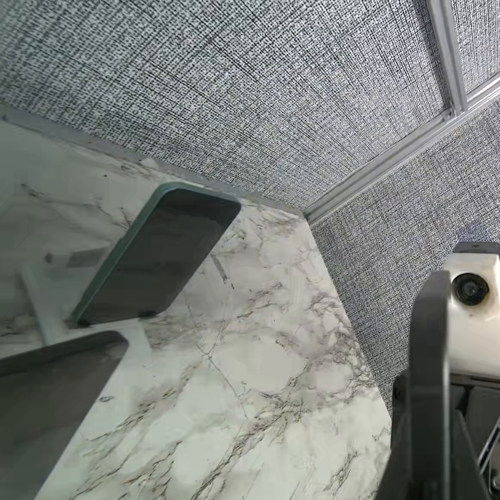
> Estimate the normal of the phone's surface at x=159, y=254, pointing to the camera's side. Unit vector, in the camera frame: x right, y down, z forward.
x=0.53, y=0.68, z=-0.50
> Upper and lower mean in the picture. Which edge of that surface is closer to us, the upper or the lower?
the upper edge
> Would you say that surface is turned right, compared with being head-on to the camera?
yes
